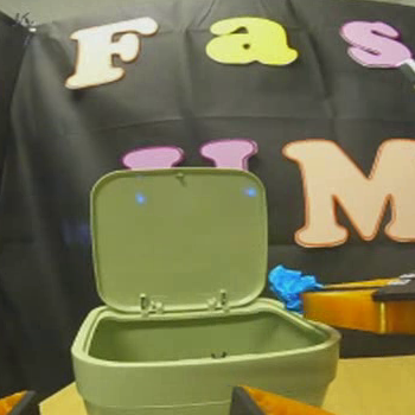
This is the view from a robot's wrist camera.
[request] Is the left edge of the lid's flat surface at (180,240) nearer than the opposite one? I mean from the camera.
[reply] Yes
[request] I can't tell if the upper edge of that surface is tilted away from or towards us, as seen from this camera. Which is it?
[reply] Towards us
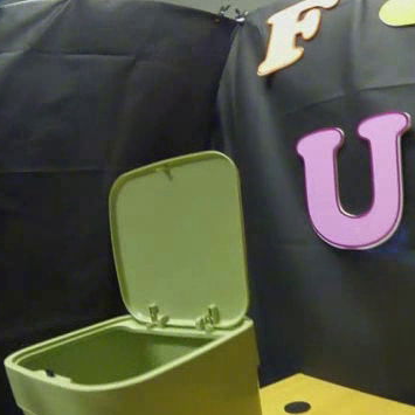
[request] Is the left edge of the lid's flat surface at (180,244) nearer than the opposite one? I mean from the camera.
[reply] No
